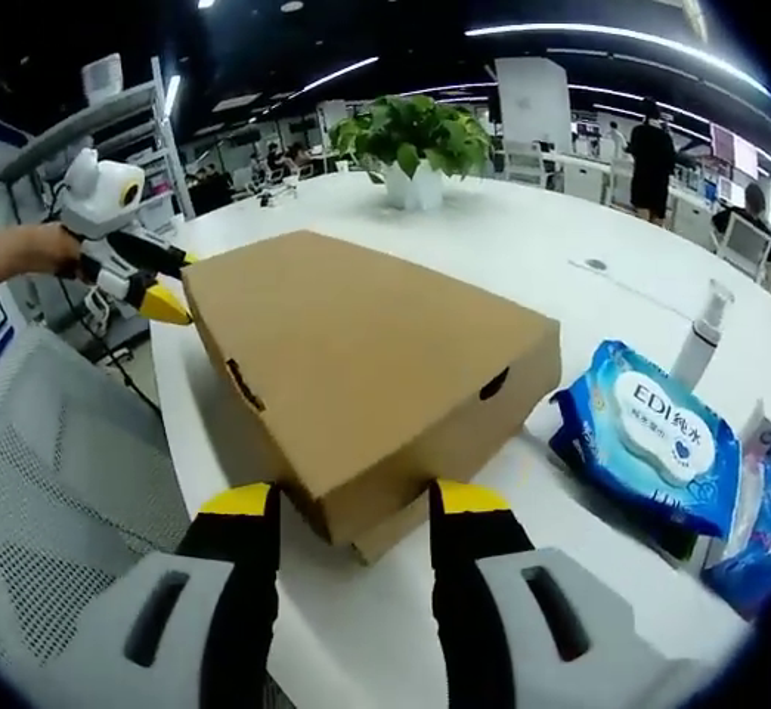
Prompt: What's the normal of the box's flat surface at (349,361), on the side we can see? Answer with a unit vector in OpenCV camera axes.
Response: [-0.04, -0.81, -0.58]

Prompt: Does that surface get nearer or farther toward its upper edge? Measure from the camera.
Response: farther

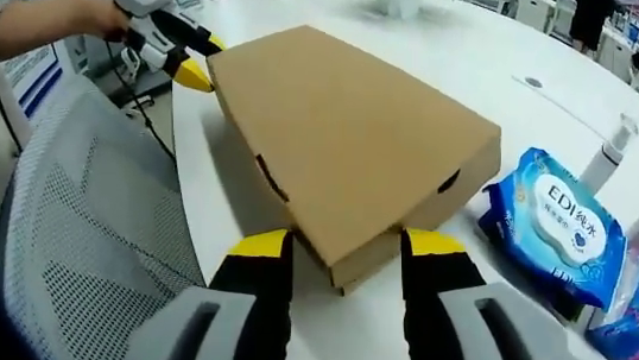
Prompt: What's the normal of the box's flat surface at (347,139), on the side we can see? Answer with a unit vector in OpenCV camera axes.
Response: [-0.10, -0.62, -0.78]

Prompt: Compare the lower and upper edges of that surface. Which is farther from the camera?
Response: the upper edge

